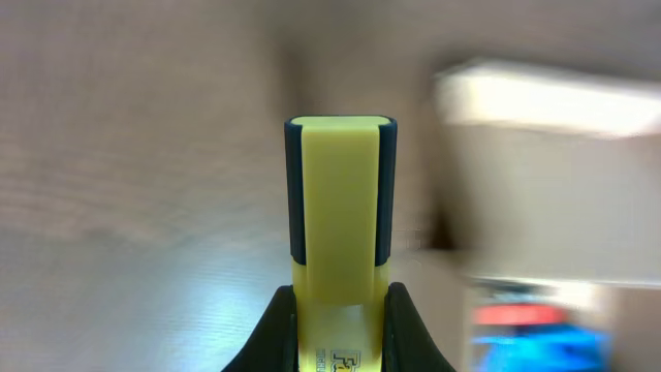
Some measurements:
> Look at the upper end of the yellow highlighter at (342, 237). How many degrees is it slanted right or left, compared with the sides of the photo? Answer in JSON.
{"direction": "left", "degrees": 2}
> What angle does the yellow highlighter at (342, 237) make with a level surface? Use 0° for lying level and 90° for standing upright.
10°
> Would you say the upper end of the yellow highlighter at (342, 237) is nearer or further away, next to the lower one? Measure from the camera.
nearer
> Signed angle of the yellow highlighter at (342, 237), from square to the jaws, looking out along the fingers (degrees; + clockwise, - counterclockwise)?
-3
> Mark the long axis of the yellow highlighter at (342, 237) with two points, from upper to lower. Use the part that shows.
(338, 115) and (347, 371)
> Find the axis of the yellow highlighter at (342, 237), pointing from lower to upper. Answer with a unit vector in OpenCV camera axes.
x=-0.04, y=-0.98, z=-0.20
